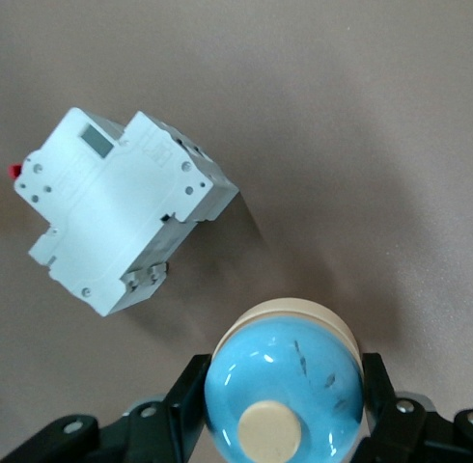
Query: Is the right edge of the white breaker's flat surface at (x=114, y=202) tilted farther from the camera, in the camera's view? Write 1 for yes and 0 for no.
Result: 0
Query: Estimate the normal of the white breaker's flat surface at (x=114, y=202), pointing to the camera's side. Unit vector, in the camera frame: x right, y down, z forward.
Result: (-0.30, 0.04, -0.95)
